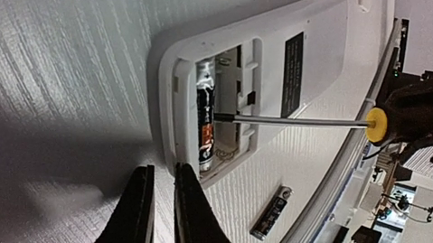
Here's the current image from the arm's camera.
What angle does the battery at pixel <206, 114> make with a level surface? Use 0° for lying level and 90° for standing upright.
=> 0 degrees
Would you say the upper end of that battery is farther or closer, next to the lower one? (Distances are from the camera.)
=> closer
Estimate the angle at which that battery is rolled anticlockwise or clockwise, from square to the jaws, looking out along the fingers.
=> 4 degrees anticlockwise
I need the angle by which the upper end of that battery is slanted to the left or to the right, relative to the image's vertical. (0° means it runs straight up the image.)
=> 1 degree to the left
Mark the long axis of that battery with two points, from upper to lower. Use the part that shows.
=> <204, 57> and <206, 171>
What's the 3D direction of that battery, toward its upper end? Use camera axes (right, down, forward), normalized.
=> [-0.01, -0.85, -0.52]
